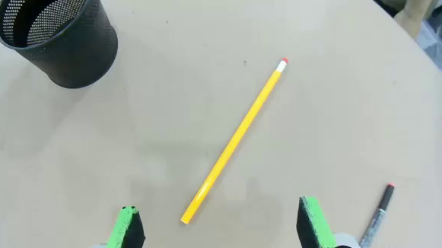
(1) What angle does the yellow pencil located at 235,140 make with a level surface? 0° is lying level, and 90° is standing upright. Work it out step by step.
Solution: Ends: lower 183,222; upper 286,58
Axis, upper to lower (right, down, forward): x=-0.53, y=0.82, z=-0.23
Up: x=0.16, y=-0.16, z=-0.97
Result: 1 degree
